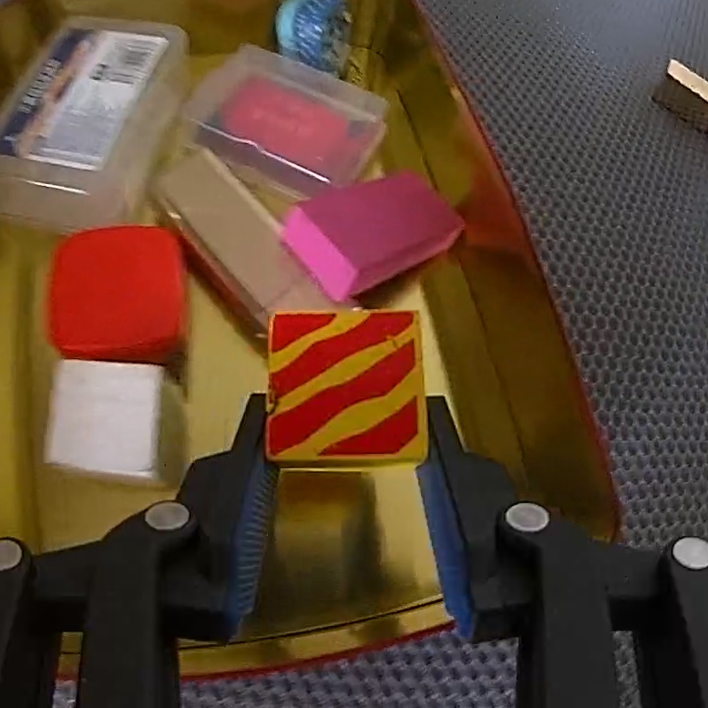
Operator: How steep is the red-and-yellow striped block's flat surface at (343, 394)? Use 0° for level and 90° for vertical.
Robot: 7°.
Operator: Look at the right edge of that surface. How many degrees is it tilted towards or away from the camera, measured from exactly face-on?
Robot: 1° towards the camera.
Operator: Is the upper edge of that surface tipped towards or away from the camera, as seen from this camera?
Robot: Away from the camera.
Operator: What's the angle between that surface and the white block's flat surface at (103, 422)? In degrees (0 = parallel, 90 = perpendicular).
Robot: 9°.
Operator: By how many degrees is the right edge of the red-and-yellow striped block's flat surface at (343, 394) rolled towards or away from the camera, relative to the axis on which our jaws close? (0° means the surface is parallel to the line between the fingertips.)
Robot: 2° towards the camera.
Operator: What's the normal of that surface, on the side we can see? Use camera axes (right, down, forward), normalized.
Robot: x=0.00, y=-0.37, z=-0.93
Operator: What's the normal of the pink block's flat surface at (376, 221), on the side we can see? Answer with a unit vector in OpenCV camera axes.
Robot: x=0.40, y=-0.47, z=-0.78
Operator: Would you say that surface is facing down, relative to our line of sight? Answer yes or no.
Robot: No.
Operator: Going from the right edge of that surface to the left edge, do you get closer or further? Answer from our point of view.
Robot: Closer.
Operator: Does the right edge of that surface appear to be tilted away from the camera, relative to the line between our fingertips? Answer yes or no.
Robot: Yes.
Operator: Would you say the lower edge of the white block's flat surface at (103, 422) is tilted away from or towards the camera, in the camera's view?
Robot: Towards the camera.
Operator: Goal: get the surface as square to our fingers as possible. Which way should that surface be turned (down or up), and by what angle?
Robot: Turn it 43° down.
